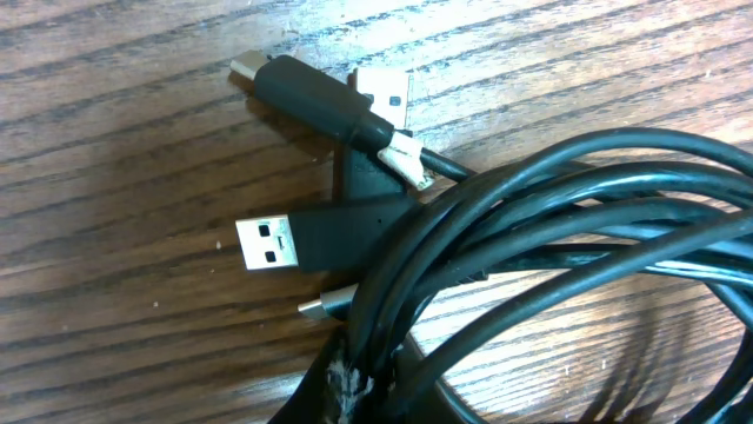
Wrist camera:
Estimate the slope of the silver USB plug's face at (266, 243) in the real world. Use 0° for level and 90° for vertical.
7 deg
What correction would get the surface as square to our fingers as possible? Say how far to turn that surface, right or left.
Turn it 5 deg left
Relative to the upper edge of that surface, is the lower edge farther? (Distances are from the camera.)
Yes
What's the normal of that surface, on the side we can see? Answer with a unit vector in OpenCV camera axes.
x=0.08, y=0.20, z=-0.98
